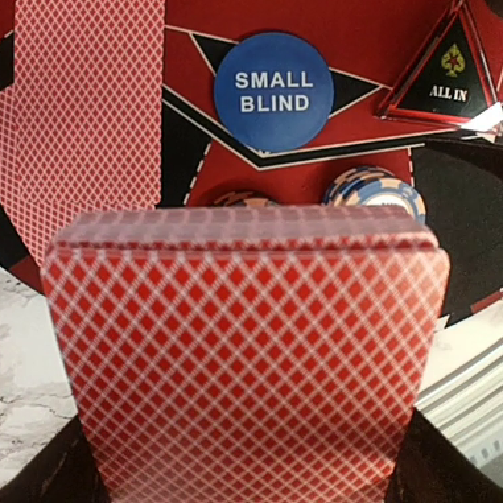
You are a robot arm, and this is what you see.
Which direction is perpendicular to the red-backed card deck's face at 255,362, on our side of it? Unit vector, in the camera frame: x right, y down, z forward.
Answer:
(0.03, 0.41, -0.91)
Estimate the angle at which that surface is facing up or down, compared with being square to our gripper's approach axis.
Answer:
8° up.
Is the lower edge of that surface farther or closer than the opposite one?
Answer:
Farther.
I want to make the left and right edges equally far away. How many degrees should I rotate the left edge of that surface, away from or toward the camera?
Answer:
Turn it 2° away from the camera.
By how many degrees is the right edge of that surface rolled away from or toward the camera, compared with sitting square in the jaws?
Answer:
1° away.
